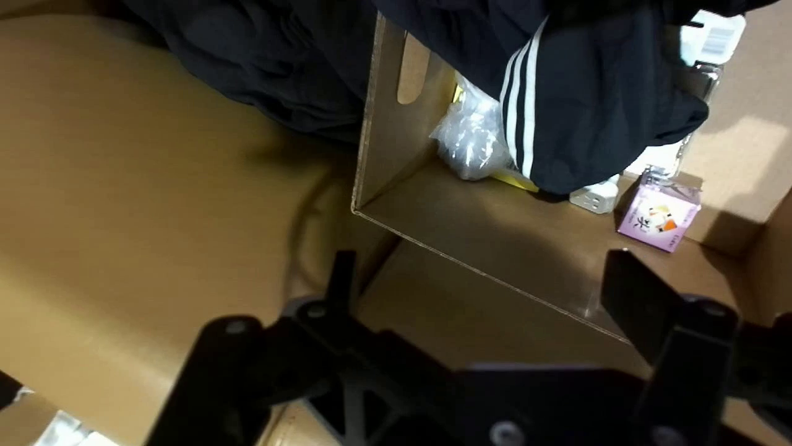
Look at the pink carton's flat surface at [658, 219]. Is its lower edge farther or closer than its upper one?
Farther.
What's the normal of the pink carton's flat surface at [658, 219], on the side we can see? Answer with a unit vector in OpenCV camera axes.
(-0.46, 0.37, -0.81)
